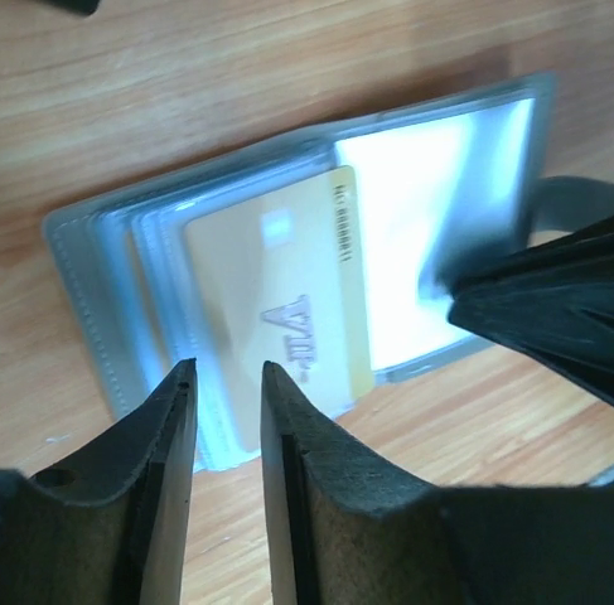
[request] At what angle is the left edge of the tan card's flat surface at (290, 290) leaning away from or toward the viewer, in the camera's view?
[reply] 33 deg toward the viewer.
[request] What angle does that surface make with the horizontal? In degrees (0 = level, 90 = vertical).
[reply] 1 deg.
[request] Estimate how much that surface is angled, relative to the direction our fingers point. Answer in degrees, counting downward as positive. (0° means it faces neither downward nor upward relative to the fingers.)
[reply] -25
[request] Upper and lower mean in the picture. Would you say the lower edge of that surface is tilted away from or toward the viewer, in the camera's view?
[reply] Away from the viewer.
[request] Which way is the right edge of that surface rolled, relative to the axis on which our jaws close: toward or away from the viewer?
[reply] Away from the viewer.
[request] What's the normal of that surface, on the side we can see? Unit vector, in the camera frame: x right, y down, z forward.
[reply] (0.52, 0.39, -0.76)
